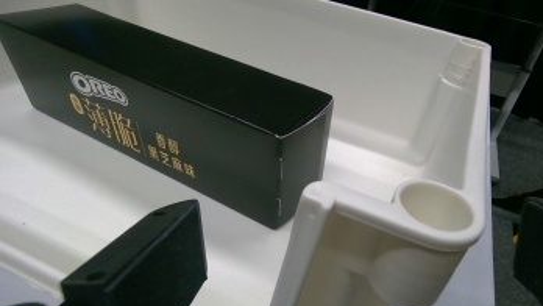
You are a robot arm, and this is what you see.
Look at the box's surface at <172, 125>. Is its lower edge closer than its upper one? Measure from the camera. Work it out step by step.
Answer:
Normal (right, down, forward): [-0.57, 0.46, -0.68]
Result: No.
